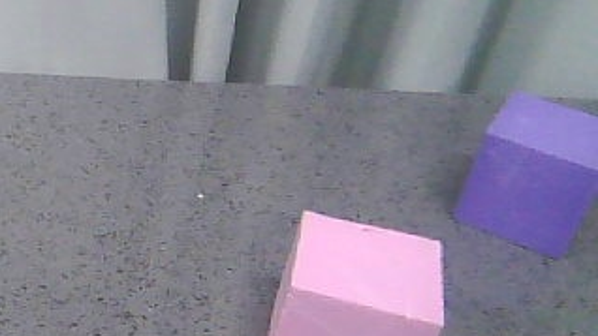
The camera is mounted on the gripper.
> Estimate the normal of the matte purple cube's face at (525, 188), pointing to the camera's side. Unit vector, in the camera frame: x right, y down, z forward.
[-0.39, 0.43, -0.82]
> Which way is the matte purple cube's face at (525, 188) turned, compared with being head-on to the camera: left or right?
Left.
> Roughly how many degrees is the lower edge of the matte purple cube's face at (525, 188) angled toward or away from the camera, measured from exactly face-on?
27 degrees away from the camera.
